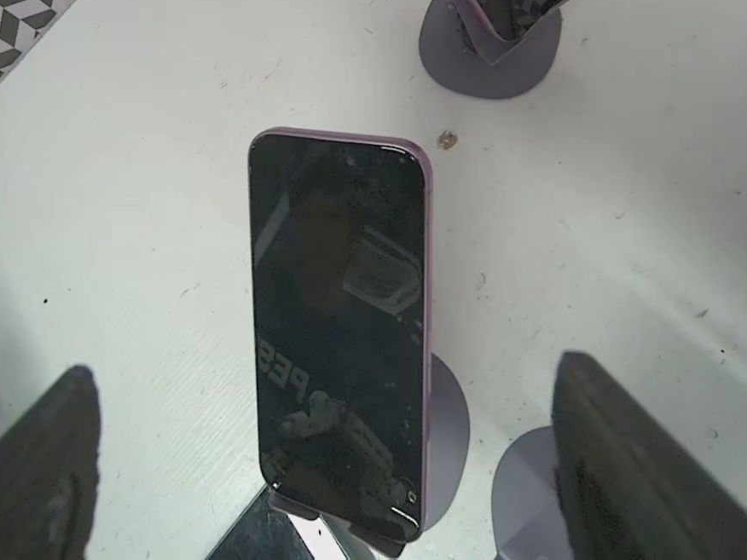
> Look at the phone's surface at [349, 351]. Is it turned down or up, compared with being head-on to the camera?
down
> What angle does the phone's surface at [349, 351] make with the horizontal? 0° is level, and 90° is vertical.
34°
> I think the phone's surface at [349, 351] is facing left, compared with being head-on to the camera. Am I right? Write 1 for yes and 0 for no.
1
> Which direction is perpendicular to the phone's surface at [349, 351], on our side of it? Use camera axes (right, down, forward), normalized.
(-0.30, 0.43, -0.85)
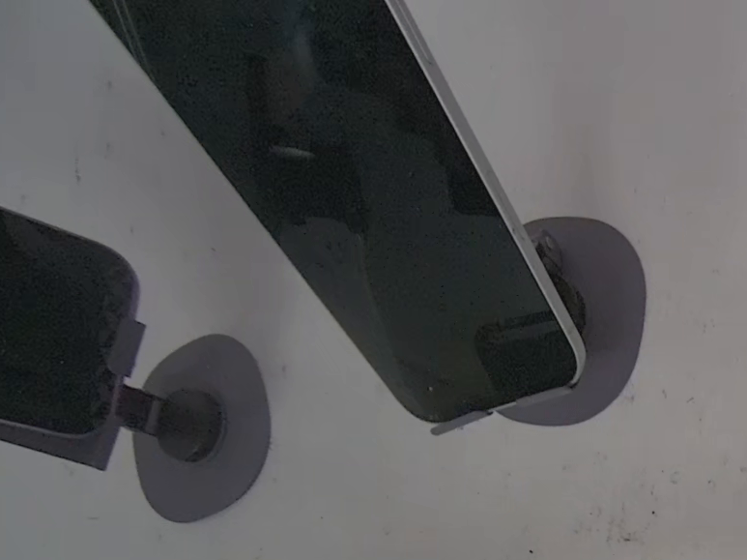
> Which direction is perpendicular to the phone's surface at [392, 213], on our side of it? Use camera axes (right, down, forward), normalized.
(-0.44, 0.34, -0.83)
